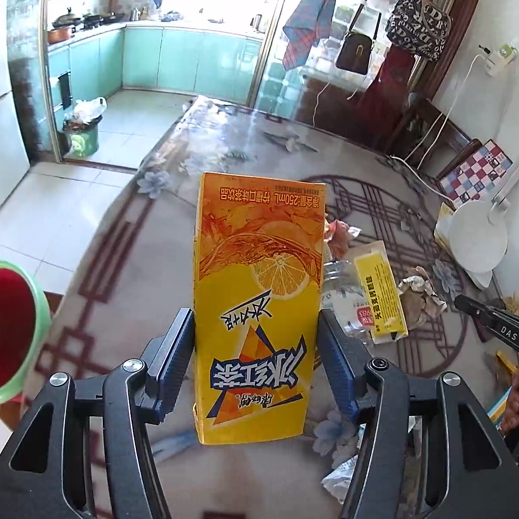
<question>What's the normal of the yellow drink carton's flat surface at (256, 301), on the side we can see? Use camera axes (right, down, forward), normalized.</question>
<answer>[0.21, 0.05, -0.98]</answer>
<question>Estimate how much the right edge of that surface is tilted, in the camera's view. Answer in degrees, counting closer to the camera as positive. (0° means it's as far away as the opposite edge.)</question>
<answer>-12</answer>
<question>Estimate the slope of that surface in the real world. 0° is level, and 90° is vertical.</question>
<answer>37°.</answer>
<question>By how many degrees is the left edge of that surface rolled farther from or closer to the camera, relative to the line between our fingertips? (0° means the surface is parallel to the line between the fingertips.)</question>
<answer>10° closer to the camera.</answer>
